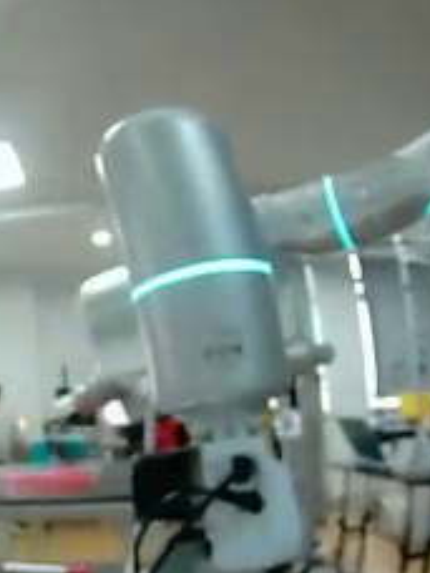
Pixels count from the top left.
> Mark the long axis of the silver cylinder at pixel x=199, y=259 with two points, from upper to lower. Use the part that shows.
x=151, y=109 and x=226, y=414
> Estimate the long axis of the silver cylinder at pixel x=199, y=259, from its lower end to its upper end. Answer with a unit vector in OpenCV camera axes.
[-0.20, -0.96, 0.20]
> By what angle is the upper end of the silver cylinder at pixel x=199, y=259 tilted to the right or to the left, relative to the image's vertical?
14° left.
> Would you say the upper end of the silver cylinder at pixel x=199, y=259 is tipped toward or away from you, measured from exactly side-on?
Away.
